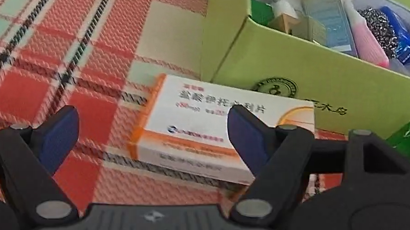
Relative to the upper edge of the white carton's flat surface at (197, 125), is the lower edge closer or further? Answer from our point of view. closer
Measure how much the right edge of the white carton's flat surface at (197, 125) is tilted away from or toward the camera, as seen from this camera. 6 degrees away from the camera
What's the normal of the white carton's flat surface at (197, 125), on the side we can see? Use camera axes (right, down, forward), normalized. (0.10, -0.62, -0.78)
